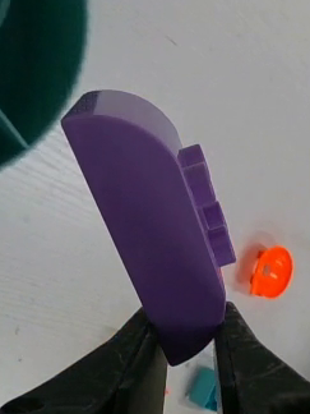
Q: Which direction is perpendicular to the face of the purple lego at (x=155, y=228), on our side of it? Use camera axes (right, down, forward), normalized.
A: x=-0.10, y=0.33, z=-0.94
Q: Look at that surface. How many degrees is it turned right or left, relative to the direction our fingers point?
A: 0°.
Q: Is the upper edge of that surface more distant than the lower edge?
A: No.
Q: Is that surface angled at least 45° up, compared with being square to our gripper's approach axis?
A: No.
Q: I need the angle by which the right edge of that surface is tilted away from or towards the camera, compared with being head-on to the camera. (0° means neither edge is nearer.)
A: 6° towards the camera.
